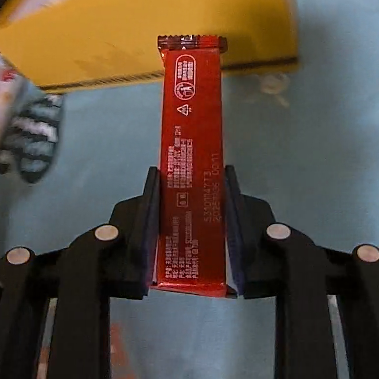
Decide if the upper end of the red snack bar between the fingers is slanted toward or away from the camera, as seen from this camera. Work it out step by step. Ends: upper (194, 35); lower (192, 296)
Axis, lower to upper (right, down, forward): (0.01, -0.98, 0.21)
Result: away
